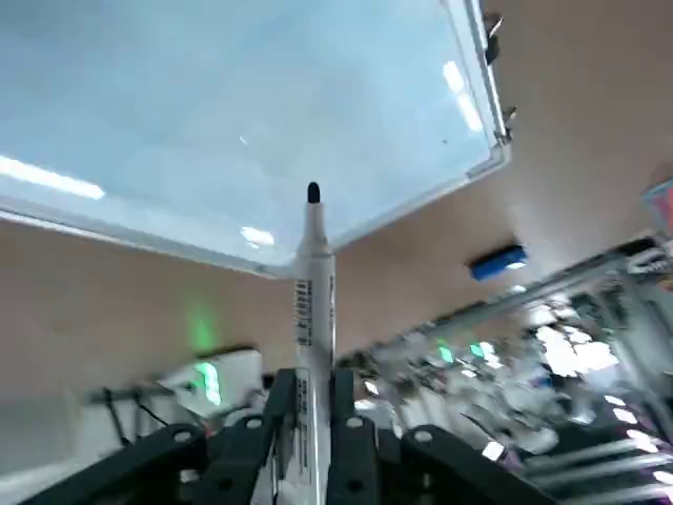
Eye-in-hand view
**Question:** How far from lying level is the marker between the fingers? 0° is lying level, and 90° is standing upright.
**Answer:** 65 degrees

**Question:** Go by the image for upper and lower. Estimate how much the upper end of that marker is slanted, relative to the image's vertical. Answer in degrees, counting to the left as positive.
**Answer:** 0

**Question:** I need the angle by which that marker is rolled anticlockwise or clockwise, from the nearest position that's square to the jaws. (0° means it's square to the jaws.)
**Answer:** 1 degree clockwise

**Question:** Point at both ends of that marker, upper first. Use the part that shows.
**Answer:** [315, 182] and [313, 503]

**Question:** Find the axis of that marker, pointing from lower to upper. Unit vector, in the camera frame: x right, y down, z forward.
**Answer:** x=0.01, y=-1.00, z=0.04

